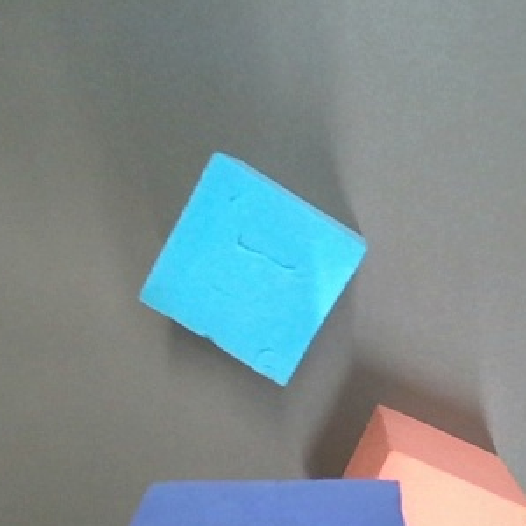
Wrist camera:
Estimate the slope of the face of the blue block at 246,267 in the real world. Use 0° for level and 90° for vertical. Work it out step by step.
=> Normal (right, down, forward): (-0.10, 0.09, -0.99)
Up: (-0.10, 0.09, -0.99)
Result: 0°
